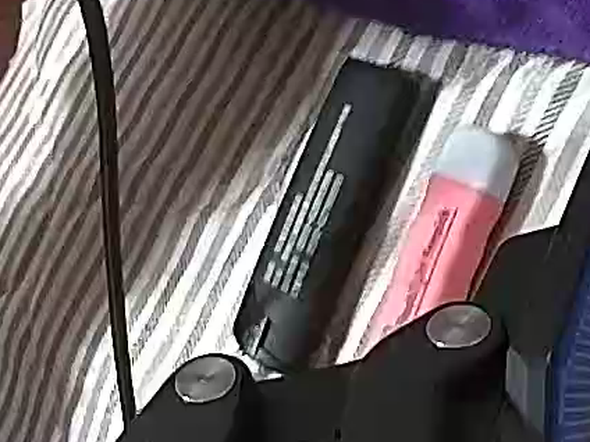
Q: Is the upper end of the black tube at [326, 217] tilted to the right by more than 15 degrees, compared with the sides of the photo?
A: Yes.
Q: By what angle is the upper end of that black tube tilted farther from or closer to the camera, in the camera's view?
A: 2 degrees farther from the camera.
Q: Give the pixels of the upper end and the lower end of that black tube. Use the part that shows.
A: [398, 61] and [262, 374]
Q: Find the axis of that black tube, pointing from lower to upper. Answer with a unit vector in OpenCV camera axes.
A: (0.44, -0.90, 0.01)
